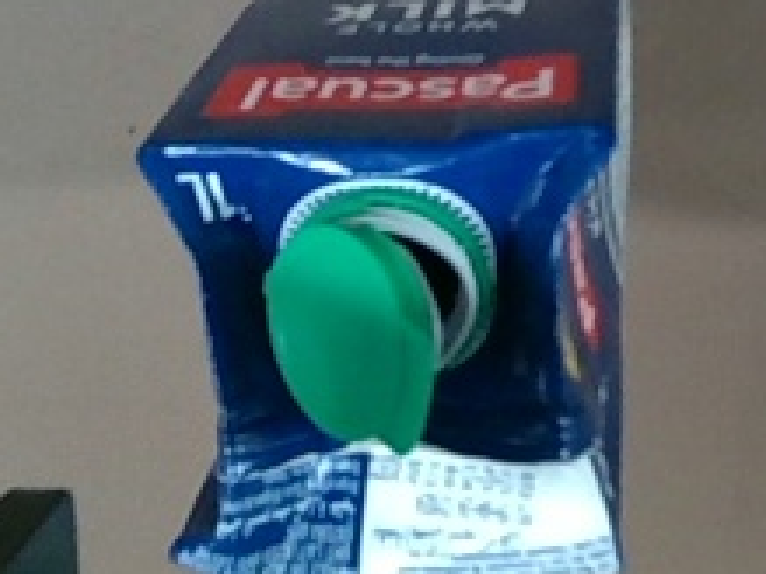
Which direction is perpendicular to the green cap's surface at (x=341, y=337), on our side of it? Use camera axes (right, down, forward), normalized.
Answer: (-0.39, 0.23, -0.89)
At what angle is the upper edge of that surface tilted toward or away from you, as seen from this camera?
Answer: 17° toward
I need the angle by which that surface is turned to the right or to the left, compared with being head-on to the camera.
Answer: 26° left
